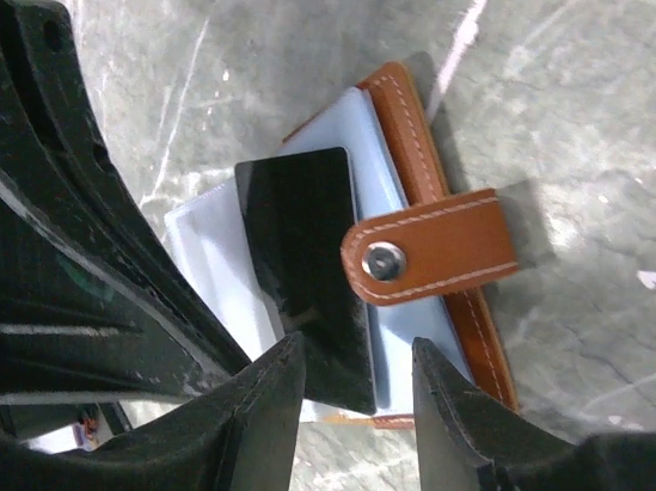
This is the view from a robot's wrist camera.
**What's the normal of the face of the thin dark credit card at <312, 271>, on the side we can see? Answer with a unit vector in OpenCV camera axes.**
[-0.69, 0.16, -0.71]

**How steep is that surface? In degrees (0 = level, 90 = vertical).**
7 degrees

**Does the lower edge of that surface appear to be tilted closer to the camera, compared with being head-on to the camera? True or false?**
false

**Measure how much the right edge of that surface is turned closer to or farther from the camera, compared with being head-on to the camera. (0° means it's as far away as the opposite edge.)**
46 degrees closer

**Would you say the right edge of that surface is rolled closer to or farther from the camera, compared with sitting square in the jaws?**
closer

